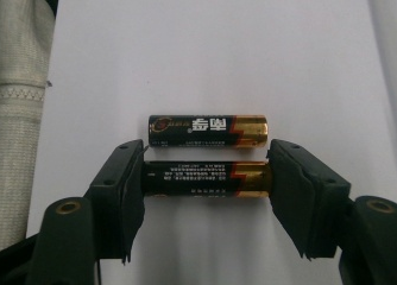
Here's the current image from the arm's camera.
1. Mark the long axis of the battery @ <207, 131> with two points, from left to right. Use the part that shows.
<149, 132> and <268, 131>
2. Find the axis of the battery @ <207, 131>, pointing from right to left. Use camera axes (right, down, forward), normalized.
[-0.99, 0.01, -0.11]
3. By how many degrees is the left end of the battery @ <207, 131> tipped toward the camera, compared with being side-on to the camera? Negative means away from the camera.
8
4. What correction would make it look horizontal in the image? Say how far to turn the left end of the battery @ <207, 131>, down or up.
0°
